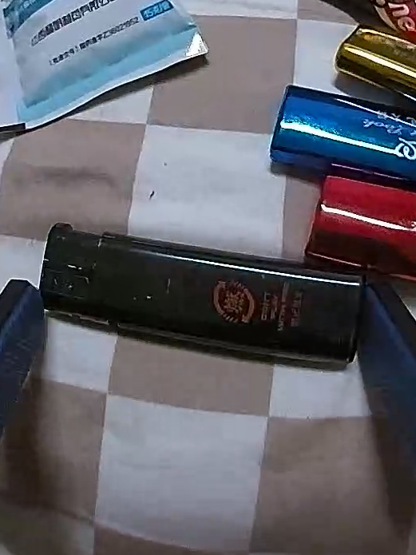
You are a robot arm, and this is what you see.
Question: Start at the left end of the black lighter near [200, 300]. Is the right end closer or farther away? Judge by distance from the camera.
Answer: Closer

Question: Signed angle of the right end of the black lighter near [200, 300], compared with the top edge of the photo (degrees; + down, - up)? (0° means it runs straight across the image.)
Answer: 11

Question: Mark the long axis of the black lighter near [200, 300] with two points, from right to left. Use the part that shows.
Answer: [361, 326] and [40, 263]

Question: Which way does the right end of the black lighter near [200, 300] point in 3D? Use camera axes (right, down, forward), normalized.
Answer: [0.97, 0.18, -0.16]

